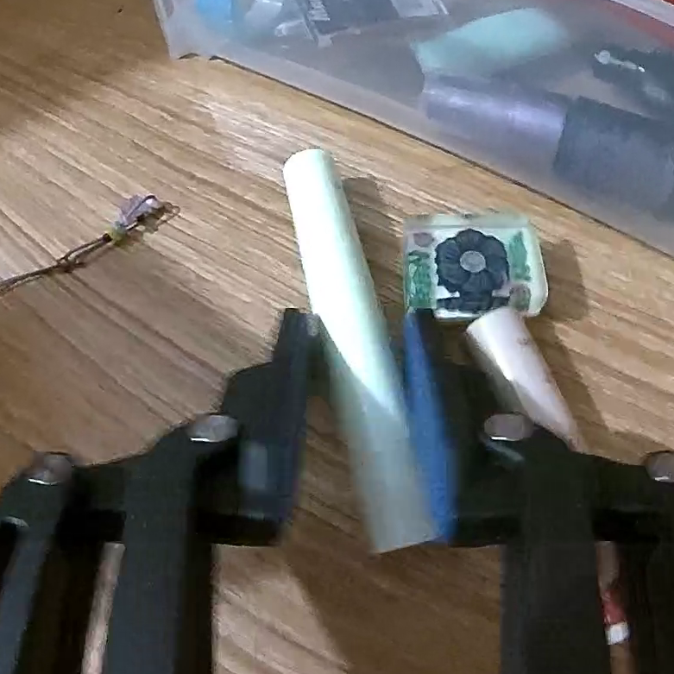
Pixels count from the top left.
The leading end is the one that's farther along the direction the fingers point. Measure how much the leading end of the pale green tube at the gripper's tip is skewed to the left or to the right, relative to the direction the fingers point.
16° to the left.

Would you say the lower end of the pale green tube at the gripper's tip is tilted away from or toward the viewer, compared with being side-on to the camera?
Toward the viewer.

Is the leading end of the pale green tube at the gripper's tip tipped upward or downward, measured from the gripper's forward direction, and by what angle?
35° upward.

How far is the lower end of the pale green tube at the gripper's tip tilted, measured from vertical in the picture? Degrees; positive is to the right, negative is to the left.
15

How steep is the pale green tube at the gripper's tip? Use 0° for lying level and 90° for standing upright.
1°.

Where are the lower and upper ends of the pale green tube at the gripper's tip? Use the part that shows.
x=410, y=545 and x=306, y=150

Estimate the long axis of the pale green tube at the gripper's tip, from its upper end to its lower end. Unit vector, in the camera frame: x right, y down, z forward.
(0.21, 0.88, -0.42)

